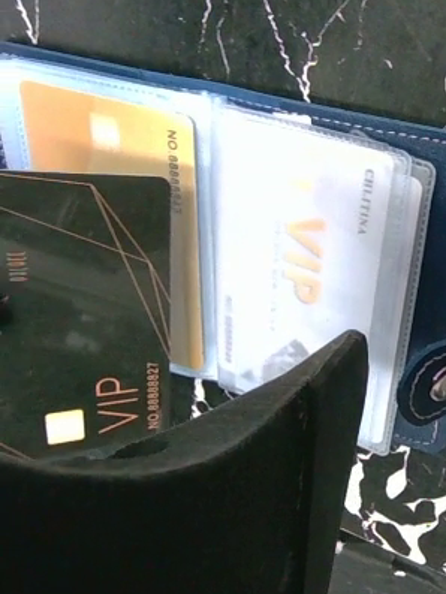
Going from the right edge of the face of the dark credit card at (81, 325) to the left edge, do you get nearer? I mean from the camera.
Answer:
Yes
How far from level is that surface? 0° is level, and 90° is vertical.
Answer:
52°
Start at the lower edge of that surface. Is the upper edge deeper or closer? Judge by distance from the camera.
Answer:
Closer
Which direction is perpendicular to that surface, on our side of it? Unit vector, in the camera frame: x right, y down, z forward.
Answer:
(0.30, 0.45, -0.84)
